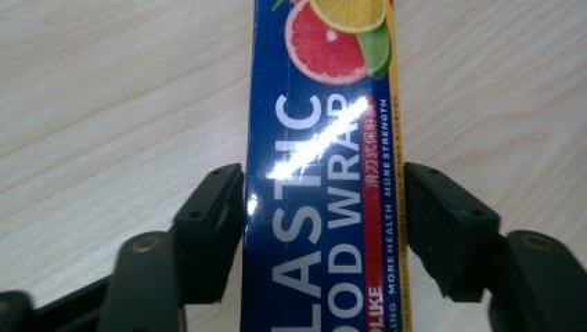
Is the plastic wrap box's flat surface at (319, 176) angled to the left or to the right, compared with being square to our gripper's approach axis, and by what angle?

1° to the left

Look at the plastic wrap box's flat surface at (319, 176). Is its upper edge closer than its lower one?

nope

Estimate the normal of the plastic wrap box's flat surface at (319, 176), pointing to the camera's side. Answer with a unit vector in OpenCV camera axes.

x=-0.01, y=-0.26, z=-0.97

